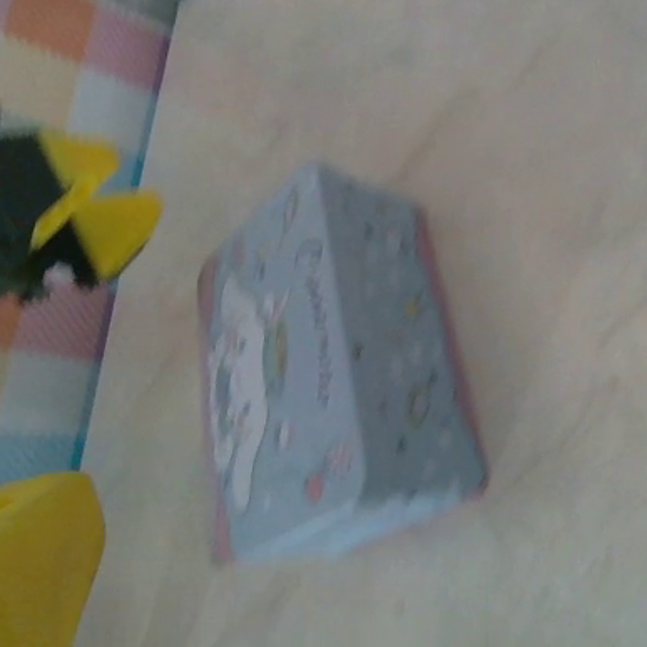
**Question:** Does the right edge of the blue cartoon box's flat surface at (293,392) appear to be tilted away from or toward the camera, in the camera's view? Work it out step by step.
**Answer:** Normal (right, down, forward): x=-0.80, y=-0.17, z=-0.58
Result: toward

